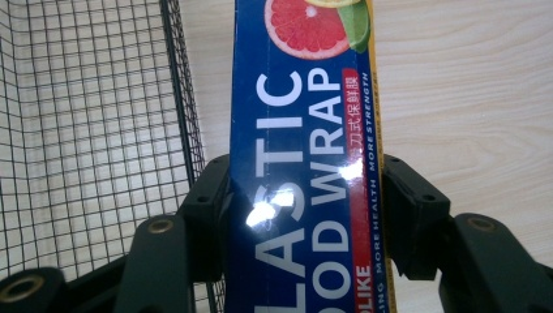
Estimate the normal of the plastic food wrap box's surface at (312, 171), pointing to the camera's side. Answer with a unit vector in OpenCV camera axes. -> [-0.04, -0.21, -0.98]
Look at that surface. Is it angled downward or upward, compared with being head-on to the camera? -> Up.
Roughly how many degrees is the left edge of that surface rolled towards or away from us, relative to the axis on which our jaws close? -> Away by 3 degrees.
